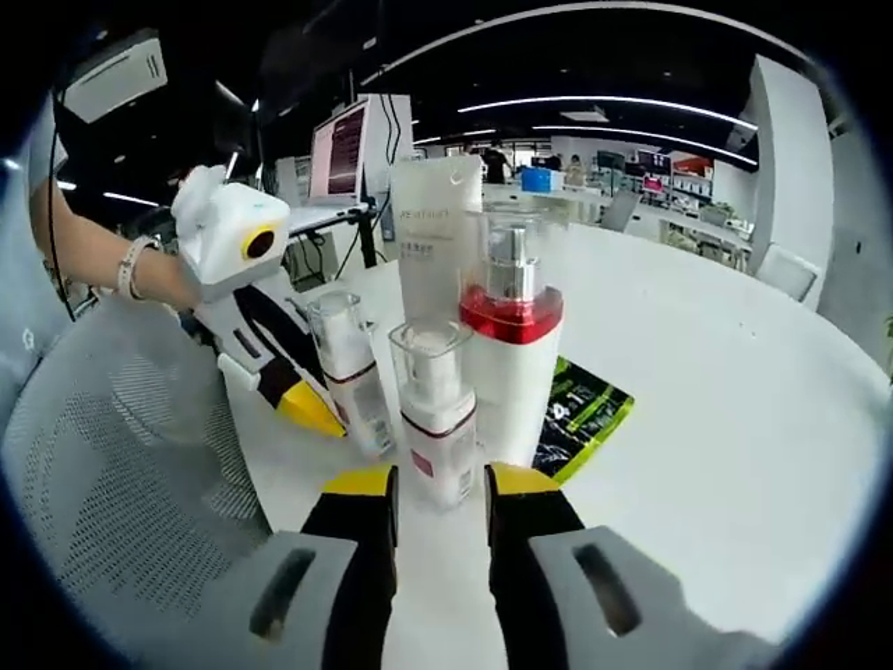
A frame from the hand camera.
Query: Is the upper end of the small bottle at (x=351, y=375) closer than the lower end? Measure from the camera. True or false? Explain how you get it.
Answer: Ends: upper (x=331, y=291); lower (x=377, y=457)
Axis, lower to upper (right, down, forward): (-0.04, -0.87, -0.50)
Result: True.
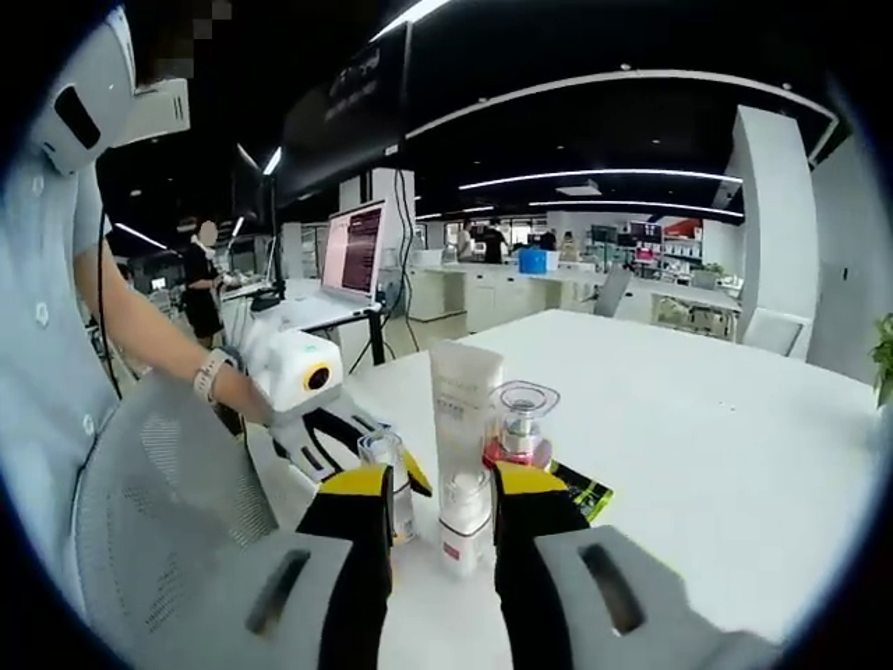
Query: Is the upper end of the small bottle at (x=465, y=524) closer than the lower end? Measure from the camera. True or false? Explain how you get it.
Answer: Ends: upper (x=469, y=471); lower (x=460, y=575)
Axis, lower to upper (right, down, forward): (0.02, -0.98, -0.20)
Result: True.
